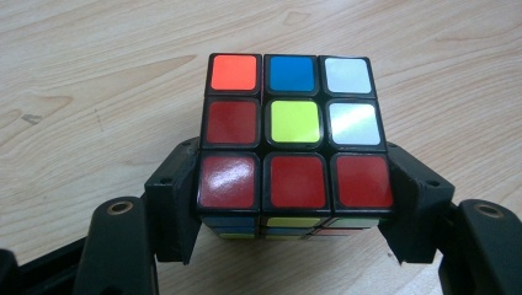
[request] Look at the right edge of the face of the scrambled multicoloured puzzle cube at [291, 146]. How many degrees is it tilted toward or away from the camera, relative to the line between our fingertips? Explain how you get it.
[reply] Normal (right, down, forward): [0.02, -0.39, -0.92]
Line between the fingertips: [1.00, 0.00, 0.00]
Result: Away by 1°.
